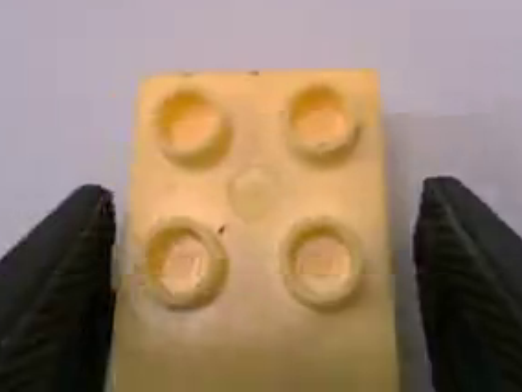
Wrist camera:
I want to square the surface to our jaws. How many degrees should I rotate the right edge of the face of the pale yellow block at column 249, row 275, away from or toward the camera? turn it away from the camera by 6 degrees
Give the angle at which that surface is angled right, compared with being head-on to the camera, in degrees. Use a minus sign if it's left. -8
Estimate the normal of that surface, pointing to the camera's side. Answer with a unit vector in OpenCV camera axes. x=-0.12, y=-0.16, z=-0.98
